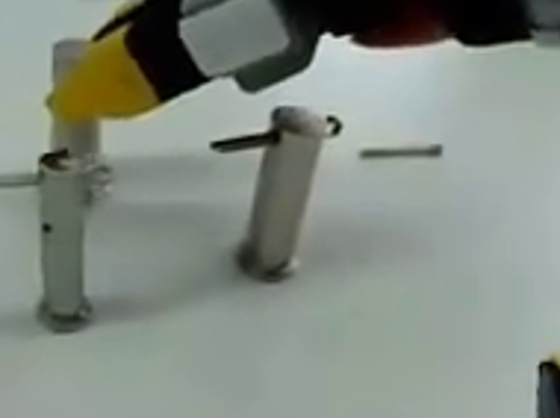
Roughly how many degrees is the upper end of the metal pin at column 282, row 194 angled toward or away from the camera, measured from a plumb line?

0°

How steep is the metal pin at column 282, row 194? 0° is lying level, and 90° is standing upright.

89°

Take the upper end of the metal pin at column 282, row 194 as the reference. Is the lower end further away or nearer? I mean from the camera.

further away

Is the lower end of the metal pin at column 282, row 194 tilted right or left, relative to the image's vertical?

left

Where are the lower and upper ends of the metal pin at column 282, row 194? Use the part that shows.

column 260, row 280 and column 303, row 108

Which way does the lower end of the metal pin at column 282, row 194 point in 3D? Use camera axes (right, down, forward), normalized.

x=-0.20, y=0.78, z=0.59

